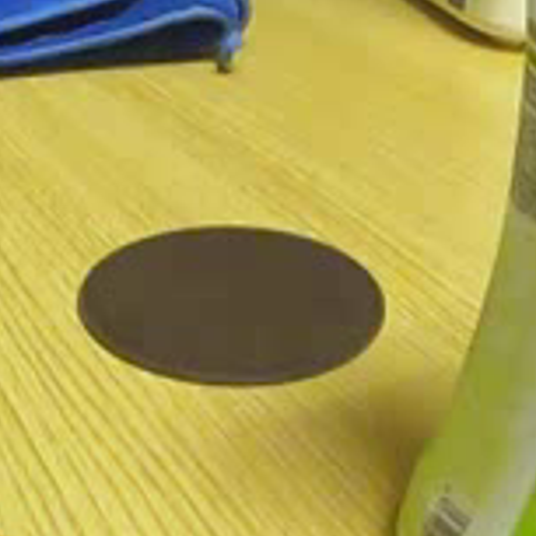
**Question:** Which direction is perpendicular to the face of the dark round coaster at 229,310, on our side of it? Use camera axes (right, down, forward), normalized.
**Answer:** [0.07, -0.85, -0.53]

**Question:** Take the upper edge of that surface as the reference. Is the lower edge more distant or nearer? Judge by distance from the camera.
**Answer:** Nearer

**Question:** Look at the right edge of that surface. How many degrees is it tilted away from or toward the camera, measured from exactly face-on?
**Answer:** 6° away from the camera

